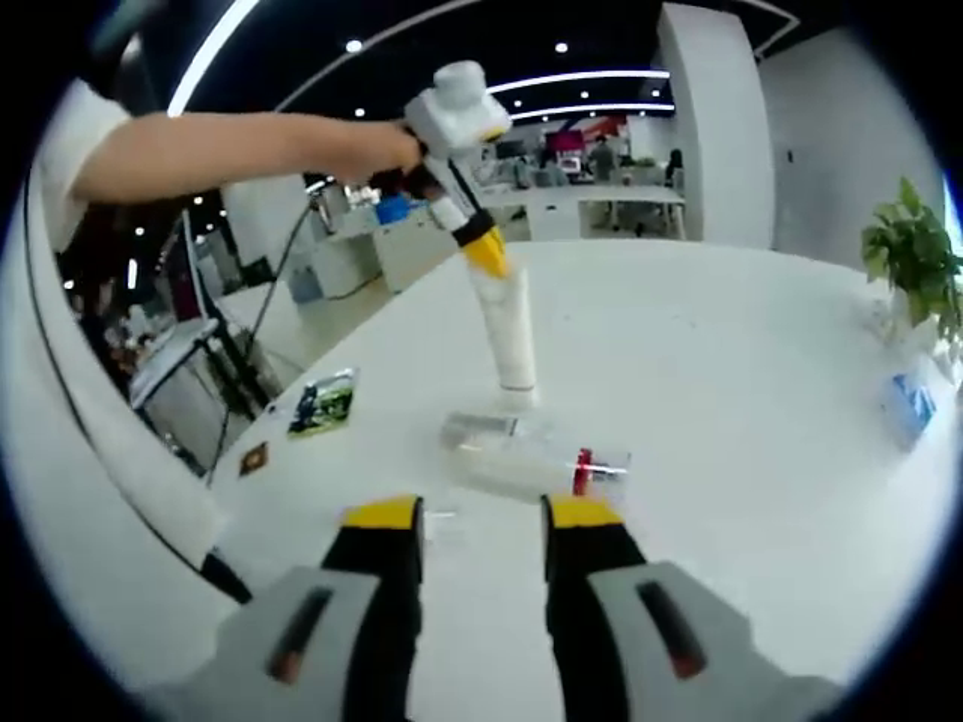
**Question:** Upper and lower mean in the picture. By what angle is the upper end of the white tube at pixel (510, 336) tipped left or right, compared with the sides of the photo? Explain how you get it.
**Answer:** Ends: upper (498, 264); lower (520, 408)
Result: Left by 9°

